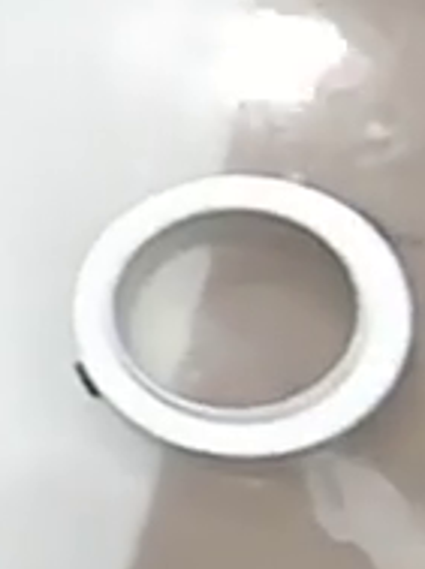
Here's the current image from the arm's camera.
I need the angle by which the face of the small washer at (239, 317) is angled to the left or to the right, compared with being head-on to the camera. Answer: 3 degrees to the left
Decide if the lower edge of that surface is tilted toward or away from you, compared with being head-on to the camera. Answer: Toward me
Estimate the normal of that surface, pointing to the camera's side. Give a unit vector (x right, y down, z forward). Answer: [-0.07, -0.28, -0.96]
